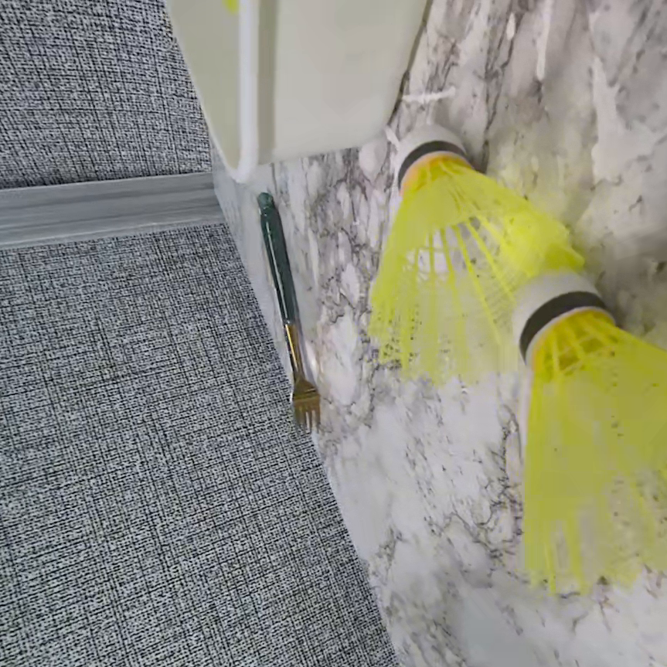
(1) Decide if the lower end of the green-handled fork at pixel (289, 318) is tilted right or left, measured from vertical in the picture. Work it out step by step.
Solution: Ends: lower (310, 430); upper (265, 191)
Result: right
